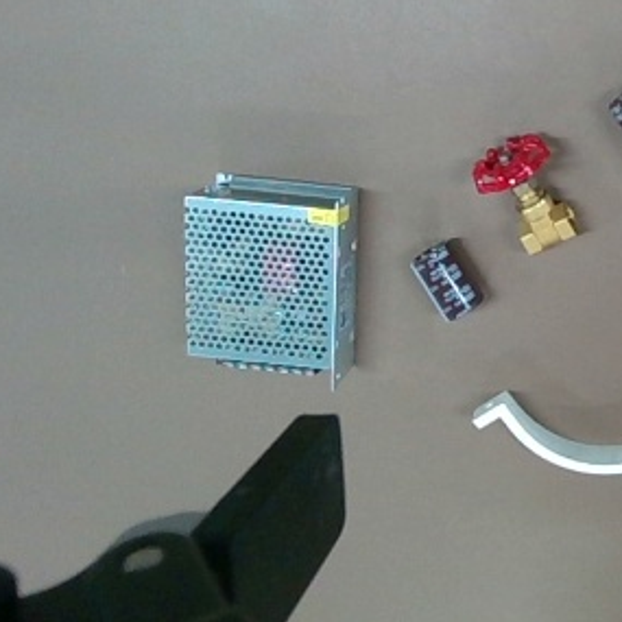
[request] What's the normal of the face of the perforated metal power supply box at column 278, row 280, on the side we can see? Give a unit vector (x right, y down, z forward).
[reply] [-0.39, 0.36, -0.85]
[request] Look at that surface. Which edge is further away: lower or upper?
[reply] Lower.
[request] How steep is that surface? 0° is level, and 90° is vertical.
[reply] 1 degree.
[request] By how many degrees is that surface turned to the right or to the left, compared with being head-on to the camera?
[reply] Left by 27 degrees.
